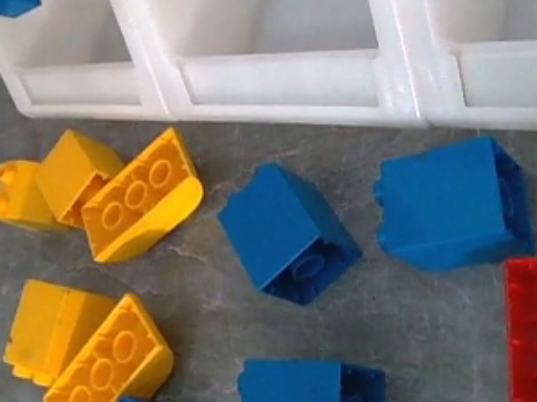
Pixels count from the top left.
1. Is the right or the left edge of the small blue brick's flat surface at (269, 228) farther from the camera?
The left edge
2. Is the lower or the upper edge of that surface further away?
The upper edge
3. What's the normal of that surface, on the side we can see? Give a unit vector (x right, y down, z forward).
[-0.58, -0.28, -0.77]
